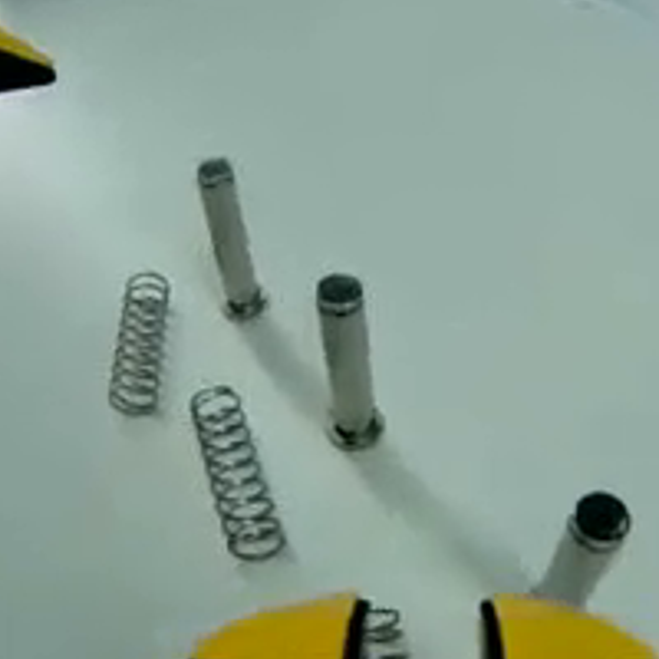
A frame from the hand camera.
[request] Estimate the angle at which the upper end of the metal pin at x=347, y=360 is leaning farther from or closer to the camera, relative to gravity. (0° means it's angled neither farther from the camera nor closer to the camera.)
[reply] 0 deg
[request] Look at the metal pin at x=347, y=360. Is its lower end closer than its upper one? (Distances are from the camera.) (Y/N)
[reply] N
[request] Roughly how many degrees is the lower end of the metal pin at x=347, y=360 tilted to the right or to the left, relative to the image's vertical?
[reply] 7 deg right
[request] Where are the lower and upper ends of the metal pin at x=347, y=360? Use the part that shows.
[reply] x=358, y=447 and x=337, y=274
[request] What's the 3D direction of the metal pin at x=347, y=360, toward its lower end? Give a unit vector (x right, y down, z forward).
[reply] (0.09, 0.67, 0.74)
